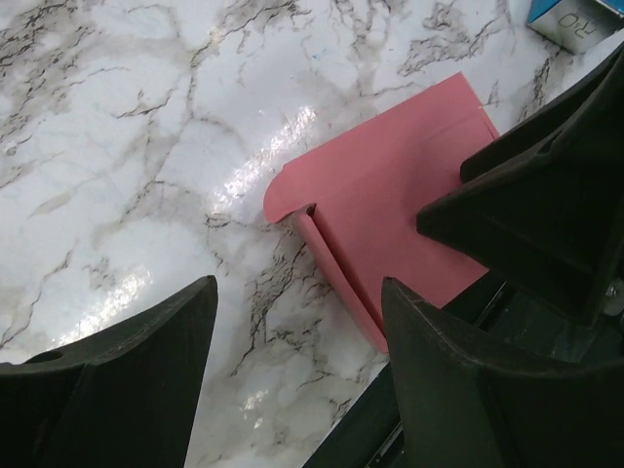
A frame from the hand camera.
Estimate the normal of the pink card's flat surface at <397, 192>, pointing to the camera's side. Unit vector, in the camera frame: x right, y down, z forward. [0.28, -0.11, -0.95]
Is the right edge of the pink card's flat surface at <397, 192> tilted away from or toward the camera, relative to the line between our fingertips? away from the camera
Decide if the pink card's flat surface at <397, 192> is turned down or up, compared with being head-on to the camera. up
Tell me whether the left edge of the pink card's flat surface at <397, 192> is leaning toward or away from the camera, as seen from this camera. toward the camera
